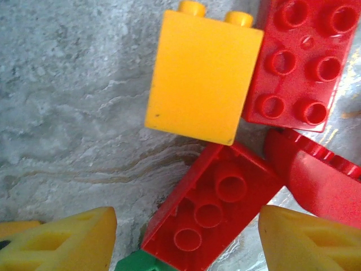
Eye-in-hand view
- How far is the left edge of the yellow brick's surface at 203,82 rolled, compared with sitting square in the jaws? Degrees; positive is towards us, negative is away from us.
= -2
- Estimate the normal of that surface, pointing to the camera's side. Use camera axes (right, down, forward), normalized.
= [-0.06, 0.26, -0.96]
